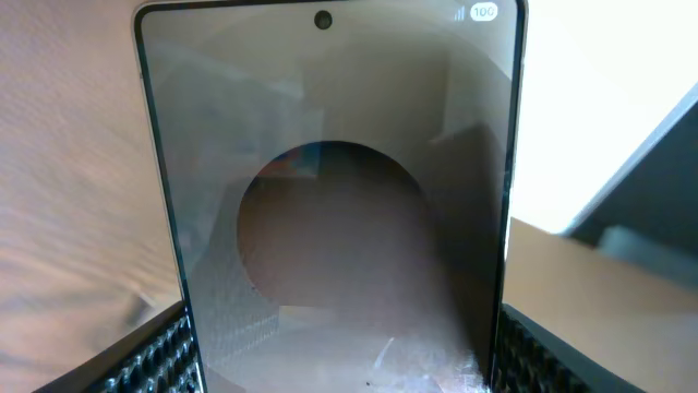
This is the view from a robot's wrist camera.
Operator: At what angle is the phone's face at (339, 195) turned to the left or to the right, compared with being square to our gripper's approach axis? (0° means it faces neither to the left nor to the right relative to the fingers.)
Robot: To the left by 1 degree
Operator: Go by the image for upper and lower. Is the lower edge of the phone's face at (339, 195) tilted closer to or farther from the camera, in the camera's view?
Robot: Farther from the camera
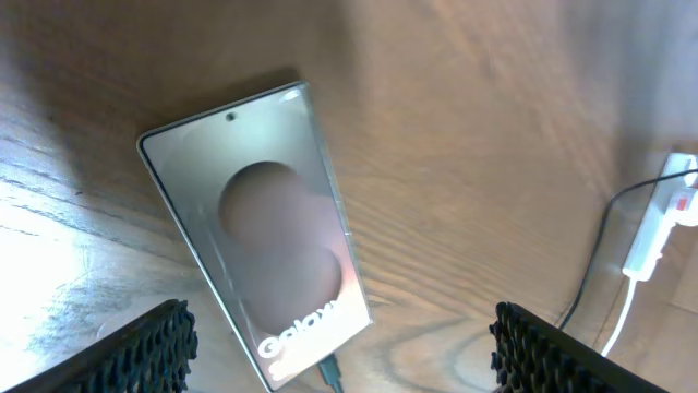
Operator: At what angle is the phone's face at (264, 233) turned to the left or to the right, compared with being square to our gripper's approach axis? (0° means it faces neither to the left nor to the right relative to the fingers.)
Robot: To the right by 33 degrees
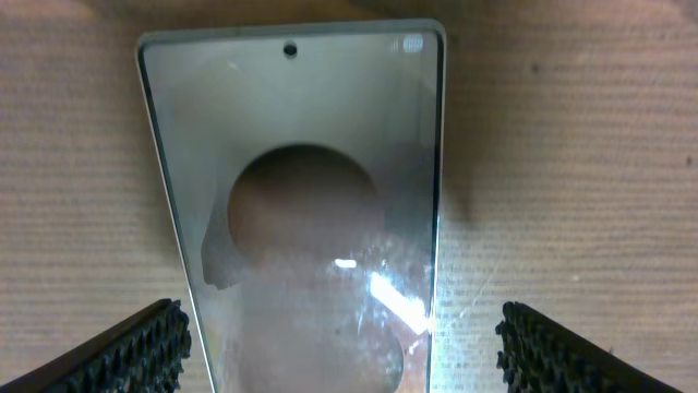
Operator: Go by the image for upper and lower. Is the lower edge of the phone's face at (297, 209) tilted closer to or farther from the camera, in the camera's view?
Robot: Farther from the camera
